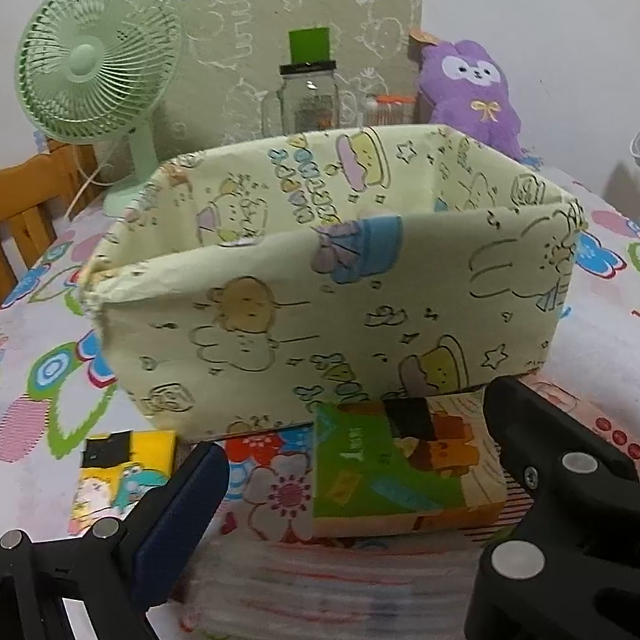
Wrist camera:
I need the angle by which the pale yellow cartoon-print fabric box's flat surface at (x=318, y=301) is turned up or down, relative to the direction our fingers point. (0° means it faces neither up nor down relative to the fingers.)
28° down

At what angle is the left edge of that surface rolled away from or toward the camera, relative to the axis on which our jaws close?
16° toward

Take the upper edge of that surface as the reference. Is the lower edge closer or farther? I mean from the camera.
Farther

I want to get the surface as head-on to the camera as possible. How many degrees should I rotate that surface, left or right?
Turn it 11° left

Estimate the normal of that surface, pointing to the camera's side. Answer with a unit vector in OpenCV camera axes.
x=0.15, y=0.64, z=-0.75

